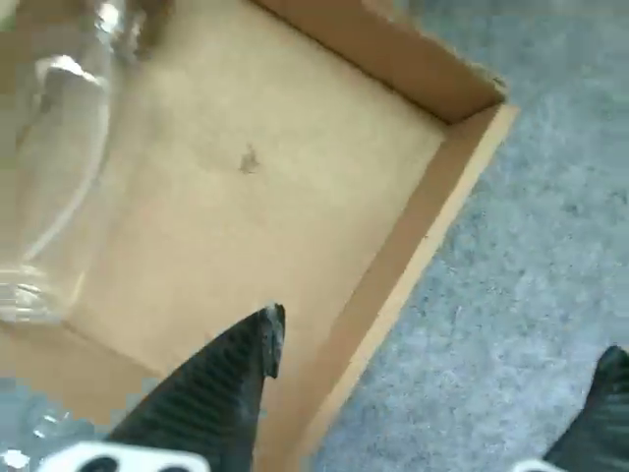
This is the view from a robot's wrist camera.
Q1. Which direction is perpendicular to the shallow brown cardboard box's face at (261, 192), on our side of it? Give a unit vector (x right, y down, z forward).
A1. (-0.06, 0.07, -1.00)

